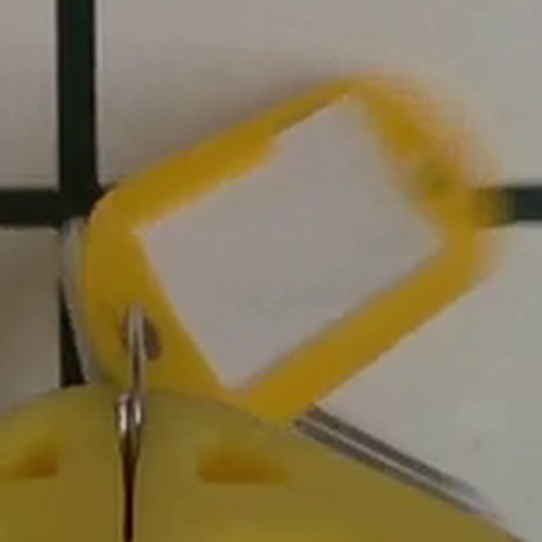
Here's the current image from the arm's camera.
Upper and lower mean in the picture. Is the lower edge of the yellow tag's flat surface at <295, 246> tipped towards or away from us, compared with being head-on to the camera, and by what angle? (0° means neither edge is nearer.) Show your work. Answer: Normal (right, down, forward): (0.10, 0.15, -0.98)
Result: Away by 7 degrees.
